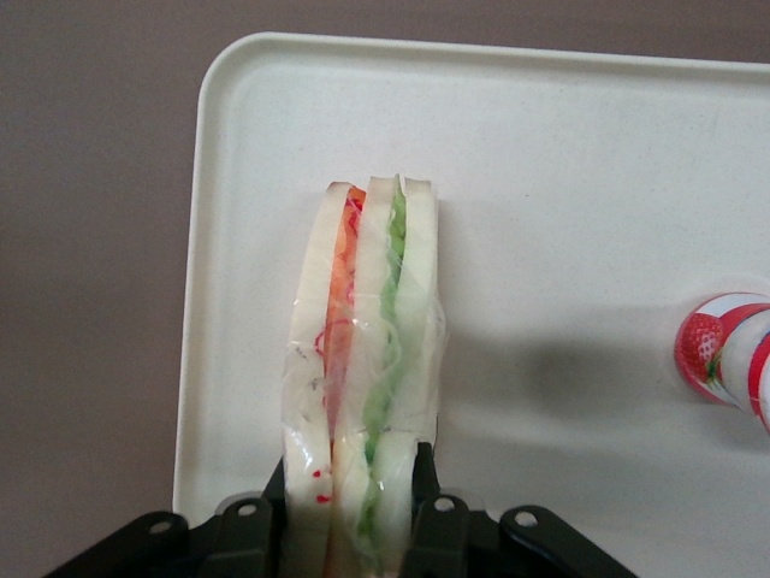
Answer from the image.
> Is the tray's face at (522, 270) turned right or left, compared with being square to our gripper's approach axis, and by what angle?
8 degrees left
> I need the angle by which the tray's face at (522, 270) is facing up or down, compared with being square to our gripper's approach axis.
4 degrees up
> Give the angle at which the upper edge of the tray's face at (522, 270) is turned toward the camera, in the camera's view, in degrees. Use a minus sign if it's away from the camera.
2
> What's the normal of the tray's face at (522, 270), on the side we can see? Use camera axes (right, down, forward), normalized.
(-0.14, 0.08, -0.99)
